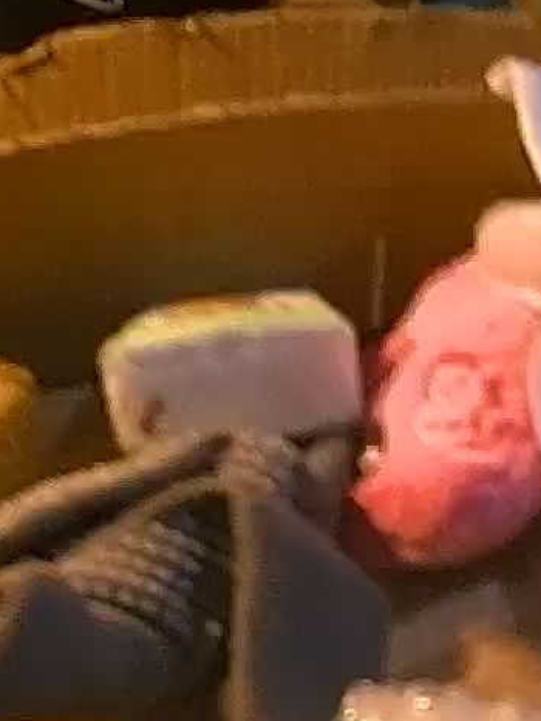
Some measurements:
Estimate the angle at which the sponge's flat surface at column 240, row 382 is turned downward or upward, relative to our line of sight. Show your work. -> Normal (right, down, forward): [0.08, 0.10, -0.99]
Result: Down by 7 degrees
